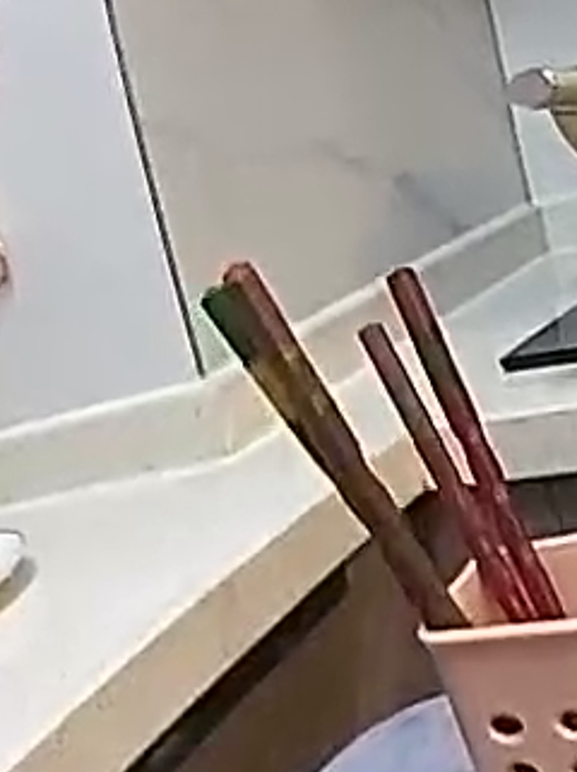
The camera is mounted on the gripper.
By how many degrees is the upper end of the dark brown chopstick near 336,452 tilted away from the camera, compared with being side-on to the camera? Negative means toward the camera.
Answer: -11
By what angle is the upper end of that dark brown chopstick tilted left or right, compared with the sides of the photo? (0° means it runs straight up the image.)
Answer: Left by 33°.
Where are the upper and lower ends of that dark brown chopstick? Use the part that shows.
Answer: 219,272 and 455,632
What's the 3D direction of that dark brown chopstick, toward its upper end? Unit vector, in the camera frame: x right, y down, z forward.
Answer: (-0.55, -0.82, -0.13)
